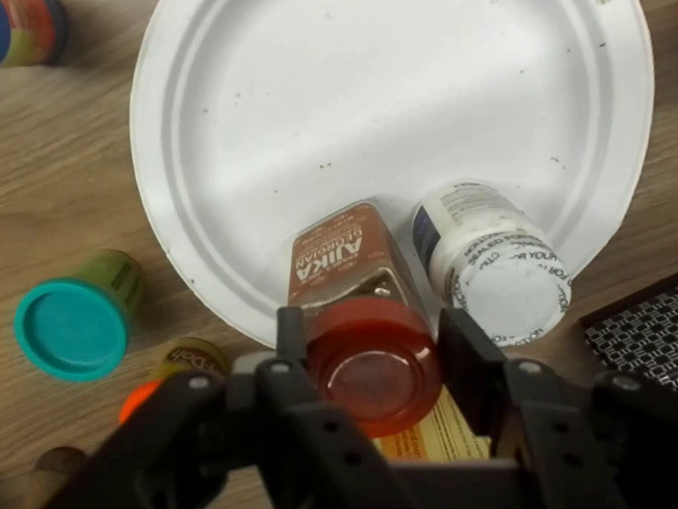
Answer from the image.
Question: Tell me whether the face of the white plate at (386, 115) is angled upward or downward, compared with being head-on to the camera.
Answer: down

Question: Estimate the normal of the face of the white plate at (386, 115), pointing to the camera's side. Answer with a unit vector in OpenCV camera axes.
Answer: x=0.04, y=0.39, z=-0.92

